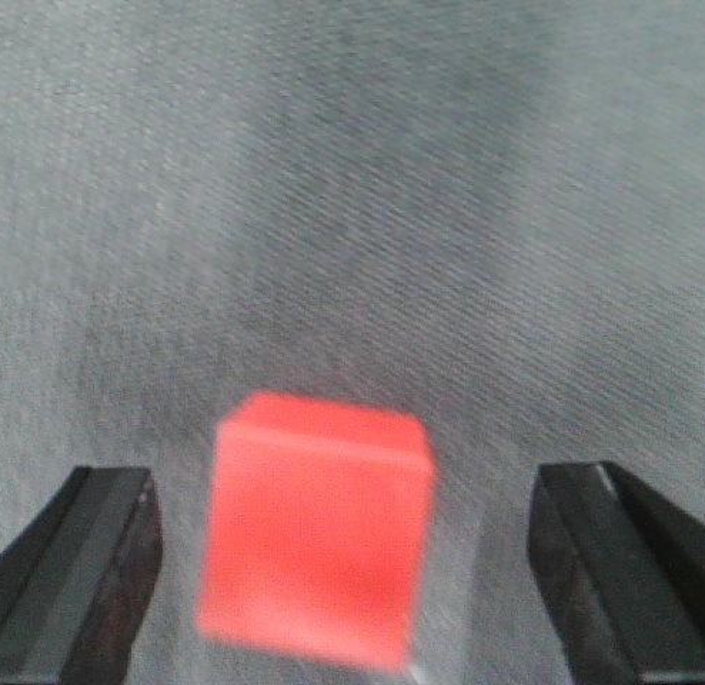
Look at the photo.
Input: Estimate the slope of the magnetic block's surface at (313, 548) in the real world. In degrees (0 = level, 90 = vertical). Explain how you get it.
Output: Normal (right, down, forward): [-0.03, 0.05, -1.00]
Up: [-0.03, 0.10, -0.99]
Result: 3 degrees.
